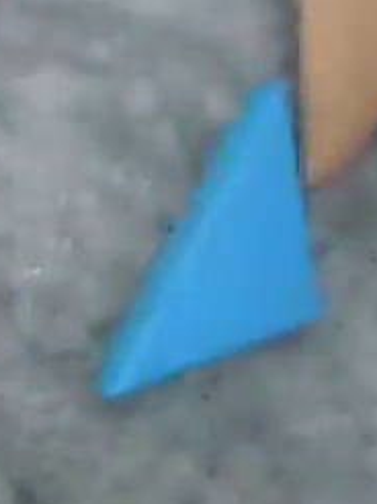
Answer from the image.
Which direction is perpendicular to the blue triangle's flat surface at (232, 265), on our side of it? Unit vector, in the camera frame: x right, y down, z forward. x=0.39, y=0.05, z=-0.92
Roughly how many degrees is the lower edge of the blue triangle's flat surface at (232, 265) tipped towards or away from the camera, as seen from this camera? 4 deg away from the camera.
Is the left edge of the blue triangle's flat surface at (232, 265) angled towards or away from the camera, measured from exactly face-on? Towards the camera.
